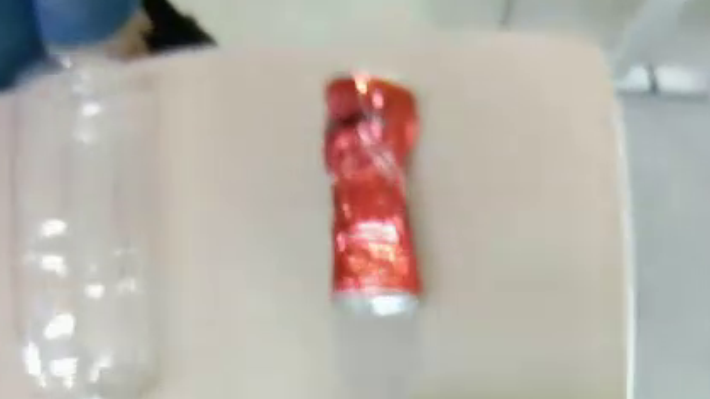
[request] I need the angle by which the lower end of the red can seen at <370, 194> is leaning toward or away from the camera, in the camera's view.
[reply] Toward by 18 deg.
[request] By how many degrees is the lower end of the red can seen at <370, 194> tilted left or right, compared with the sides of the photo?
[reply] Right by 3 deg.
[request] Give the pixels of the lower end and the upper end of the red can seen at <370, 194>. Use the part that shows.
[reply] <376, 315> and <364, 74>
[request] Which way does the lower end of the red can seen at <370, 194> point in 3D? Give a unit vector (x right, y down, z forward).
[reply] x=0.04, y=0.96, z=-0.29
